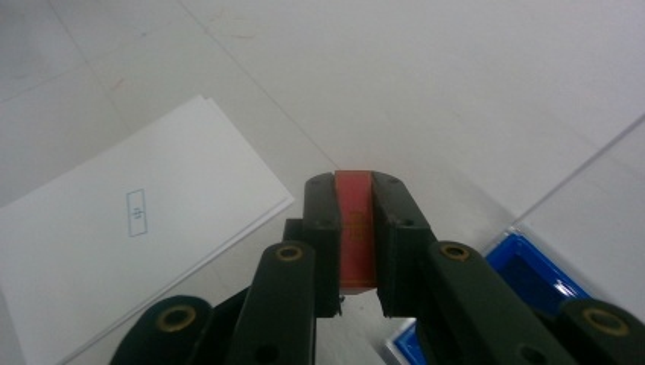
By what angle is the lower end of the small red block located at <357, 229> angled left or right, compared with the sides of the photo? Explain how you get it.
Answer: Ends: lower <358, 291>; upper <356, 170>
Result: 1 degree right
